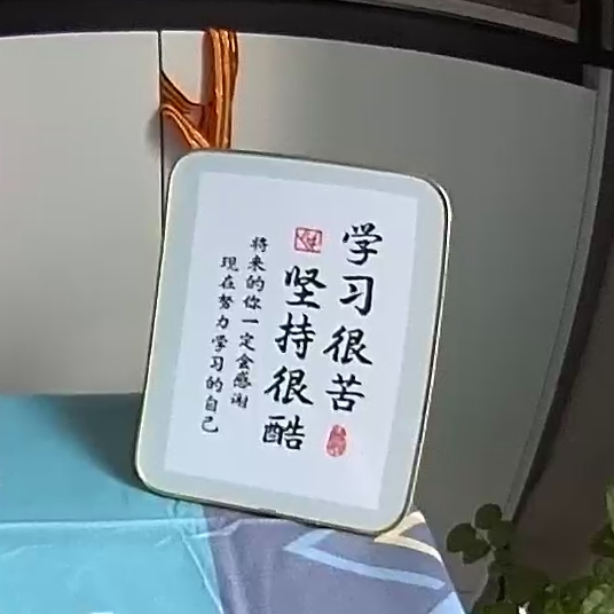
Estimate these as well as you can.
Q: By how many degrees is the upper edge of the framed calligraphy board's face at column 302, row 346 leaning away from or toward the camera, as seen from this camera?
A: 1 deg away from the camera.
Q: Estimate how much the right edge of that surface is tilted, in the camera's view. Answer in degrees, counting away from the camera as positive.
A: -2
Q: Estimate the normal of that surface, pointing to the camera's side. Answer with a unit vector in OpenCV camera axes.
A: (-0.03, -0.08, -1.00)
